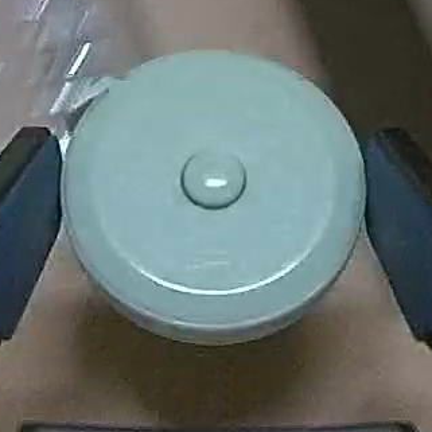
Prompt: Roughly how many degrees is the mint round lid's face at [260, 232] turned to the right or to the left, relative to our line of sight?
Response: 0 degrees

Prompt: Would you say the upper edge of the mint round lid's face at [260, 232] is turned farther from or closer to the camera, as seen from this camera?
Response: farther

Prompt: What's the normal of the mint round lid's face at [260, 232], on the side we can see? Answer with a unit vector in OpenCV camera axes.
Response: (-0.04, -0.37, -0.93)

